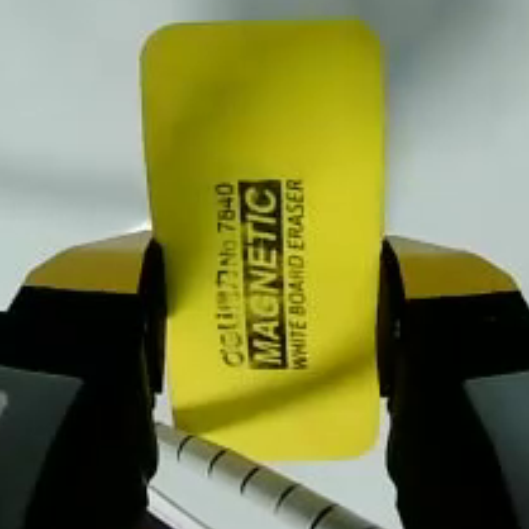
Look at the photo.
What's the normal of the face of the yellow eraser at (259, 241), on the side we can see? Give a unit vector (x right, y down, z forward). (-0.07, 0.37, -0.93)
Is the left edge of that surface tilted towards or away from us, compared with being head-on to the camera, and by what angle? away by 5°
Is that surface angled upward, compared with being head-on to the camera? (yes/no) no
